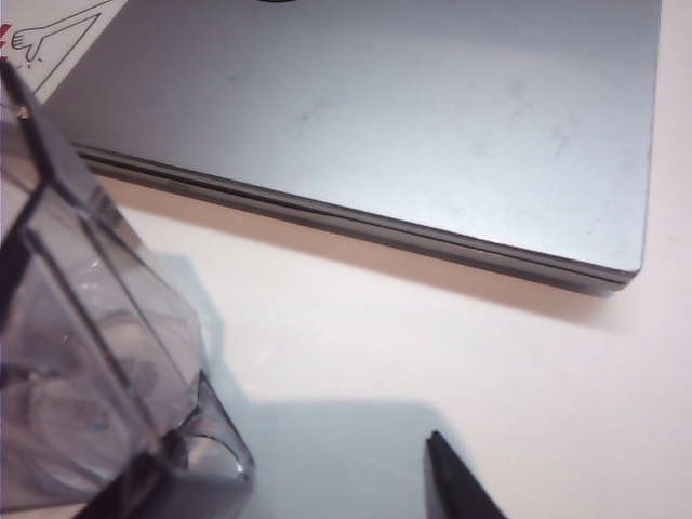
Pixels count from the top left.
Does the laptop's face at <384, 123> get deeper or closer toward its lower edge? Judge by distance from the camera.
closer
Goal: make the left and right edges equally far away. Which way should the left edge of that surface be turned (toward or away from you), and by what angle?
turn it toward me by 1 degree
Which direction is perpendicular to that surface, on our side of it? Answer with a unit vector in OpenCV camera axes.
(-0.08, -0.45, -0.89)
